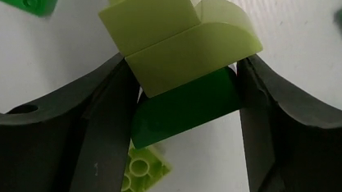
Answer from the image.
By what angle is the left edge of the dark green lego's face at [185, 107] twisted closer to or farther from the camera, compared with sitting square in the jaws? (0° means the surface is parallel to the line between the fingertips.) Closer by 2°.
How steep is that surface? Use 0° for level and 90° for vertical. 6°.
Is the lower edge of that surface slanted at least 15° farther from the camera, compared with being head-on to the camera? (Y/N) Y
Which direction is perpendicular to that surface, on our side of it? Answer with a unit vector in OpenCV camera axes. [-0.06, 0.49, -0.87]
